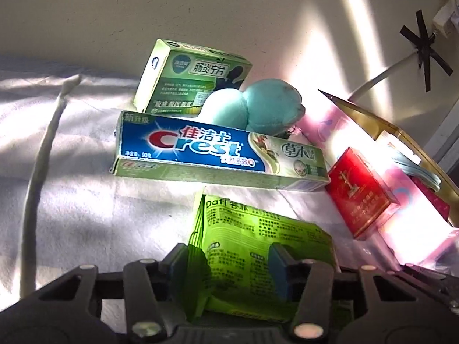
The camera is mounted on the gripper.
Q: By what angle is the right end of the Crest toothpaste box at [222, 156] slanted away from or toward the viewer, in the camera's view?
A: 31 degrees away from the viewer
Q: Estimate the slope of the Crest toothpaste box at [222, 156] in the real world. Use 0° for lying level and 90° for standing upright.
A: 0 degrees
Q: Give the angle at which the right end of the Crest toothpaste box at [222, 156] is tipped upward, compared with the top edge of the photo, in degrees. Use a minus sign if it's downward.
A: -8
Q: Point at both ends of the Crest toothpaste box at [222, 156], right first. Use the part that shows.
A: [330, 173] and [113, 142]
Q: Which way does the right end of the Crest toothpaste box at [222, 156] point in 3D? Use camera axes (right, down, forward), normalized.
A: [0.88, 0.10, 0.47]
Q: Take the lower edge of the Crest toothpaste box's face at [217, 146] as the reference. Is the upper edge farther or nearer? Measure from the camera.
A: Farther
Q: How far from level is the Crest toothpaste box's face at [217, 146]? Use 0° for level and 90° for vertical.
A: 24 degrees
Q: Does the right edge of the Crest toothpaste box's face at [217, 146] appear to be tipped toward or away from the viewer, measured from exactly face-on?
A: Away from the viewer
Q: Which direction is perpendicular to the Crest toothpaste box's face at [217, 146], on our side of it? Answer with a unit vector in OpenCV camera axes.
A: [0.46, -0.41, -0.79]
